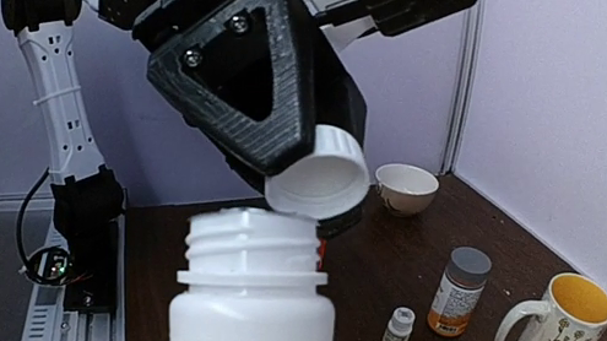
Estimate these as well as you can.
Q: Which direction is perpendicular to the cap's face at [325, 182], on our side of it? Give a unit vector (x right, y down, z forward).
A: [0.21, 0.67, -0.71]
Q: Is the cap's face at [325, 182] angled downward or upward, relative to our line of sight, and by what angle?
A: 45° down
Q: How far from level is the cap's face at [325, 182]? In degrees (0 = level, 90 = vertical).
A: 75°
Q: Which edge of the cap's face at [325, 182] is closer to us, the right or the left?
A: left
